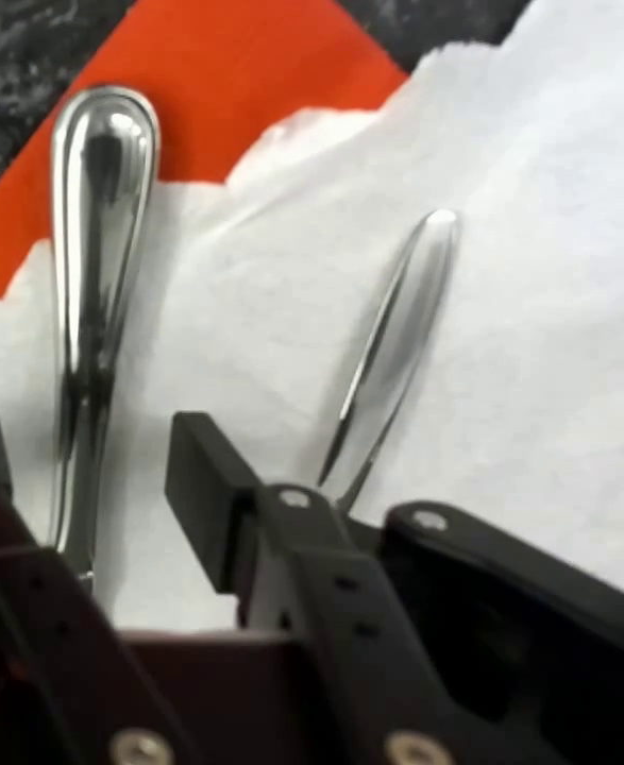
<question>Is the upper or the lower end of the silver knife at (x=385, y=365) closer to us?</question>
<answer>upper</answer>
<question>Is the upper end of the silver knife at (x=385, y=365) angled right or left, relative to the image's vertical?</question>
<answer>right</answer>
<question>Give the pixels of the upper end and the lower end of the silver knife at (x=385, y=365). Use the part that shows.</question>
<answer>(x=445, y=209) and (x=329, y=510)</answer>
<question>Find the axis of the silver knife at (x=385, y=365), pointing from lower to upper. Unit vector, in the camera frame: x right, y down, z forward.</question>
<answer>(0.30, -0.93, -0.19)</answer>
